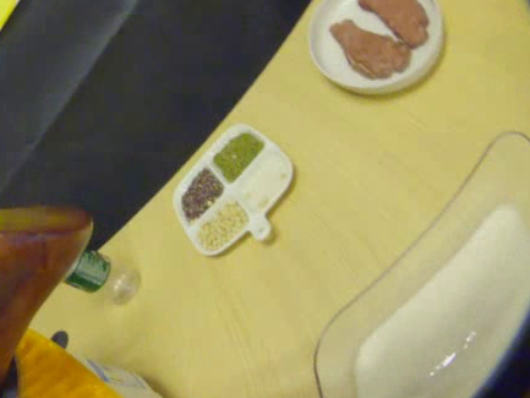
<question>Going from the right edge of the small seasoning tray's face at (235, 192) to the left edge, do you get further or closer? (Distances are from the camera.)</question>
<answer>Further.</answer>
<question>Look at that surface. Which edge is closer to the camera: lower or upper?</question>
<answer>Lower.</answer>
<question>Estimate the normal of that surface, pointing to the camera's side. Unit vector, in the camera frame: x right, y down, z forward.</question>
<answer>(-0.49, -0.44, -0.75)</answer>
